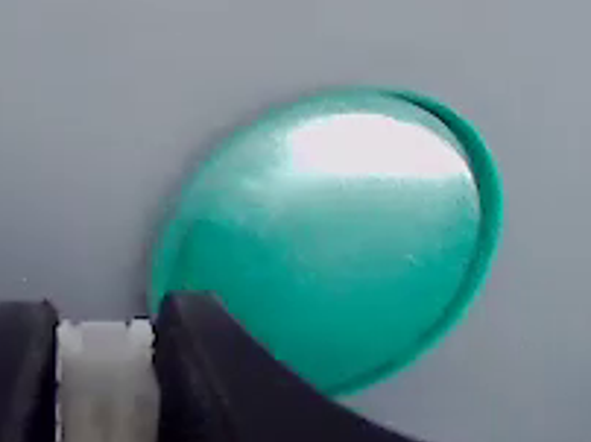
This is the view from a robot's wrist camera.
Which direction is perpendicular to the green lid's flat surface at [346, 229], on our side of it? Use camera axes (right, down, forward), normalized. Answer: (0.21, 0.21, -0.95)
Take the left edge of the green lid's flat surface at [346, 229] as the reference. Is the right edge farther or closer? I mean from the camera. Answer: farther
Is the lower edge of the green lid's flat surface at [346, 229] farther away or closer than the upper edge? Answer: farther away
